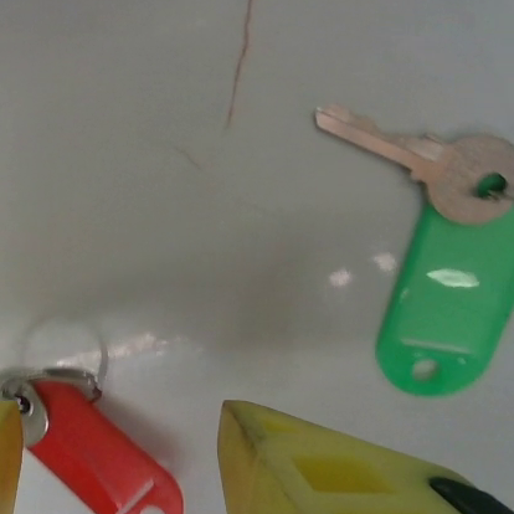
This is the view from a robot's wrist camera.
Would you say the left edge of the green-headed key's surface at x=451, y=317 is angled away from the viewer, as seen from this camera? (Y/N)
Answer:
N
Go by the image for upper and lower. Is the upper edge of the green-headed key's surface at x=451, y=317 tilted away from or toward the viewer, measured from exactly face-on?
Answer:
toward
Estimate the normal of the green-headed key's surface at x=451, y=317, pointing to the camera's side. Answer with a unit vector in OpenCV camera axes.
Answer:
[0.11, 0.35, -0.93]
